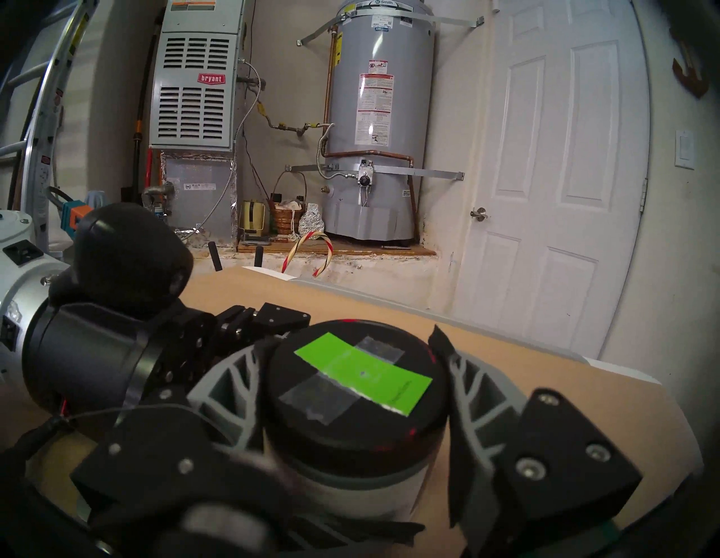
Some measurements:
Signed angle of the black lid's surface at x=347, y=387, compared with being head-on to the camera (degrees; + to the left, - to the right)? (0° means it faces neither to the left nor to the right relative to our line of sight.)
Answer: -1
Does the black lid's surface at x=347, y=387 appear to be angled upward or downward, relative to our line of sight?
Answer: upward
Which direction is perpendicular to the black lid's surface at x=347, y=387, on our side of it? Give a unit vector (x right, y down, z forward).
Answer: x=0.04, y=-0.88, z=-0.48
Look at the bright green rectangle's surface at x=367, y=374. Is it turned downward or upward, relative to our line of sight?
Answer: upward
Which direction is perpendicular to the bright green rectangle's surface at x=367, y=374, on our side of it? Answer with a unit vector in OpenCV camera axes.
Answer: x=0.03, y=-0.89, z=-0.46
